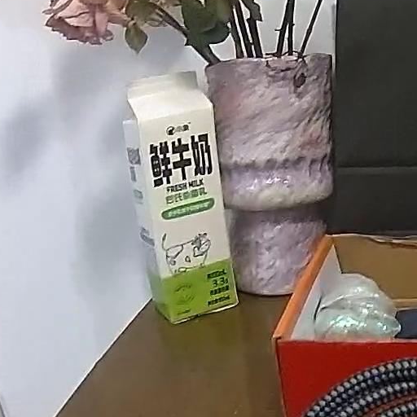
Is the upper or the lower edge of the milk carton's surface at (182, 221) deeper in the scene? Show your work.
Normal (right, down, forward): (0.32, 0.13, -0.94)
Result: lower
